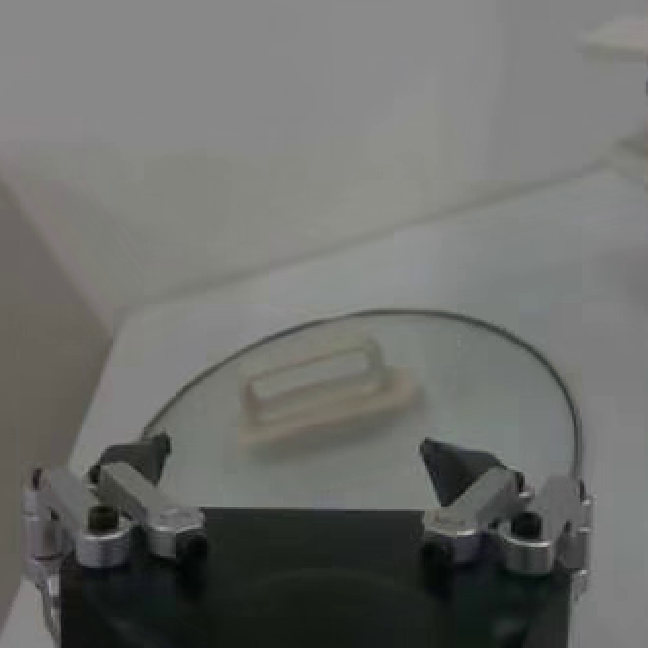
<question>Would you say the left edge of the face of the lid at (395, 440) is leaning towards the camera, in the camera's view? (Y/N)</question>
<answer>N</answer>
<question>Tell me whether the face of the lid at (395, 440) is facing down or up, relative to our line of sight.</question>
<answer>up</answer>
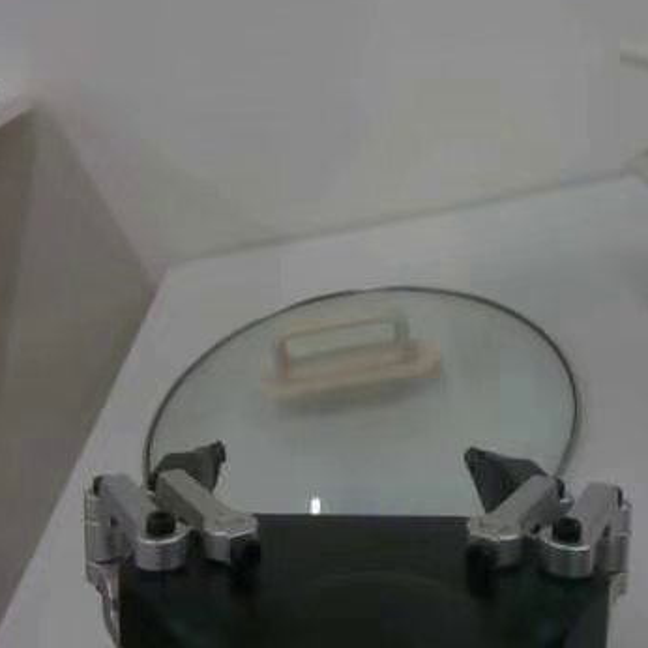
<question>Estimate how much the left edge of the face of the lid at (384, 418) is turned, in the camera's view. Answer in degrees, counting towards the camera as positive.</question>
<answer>-11</answer>
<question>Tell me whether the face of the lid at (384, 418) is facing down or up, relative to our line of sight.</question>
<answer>up</answer>
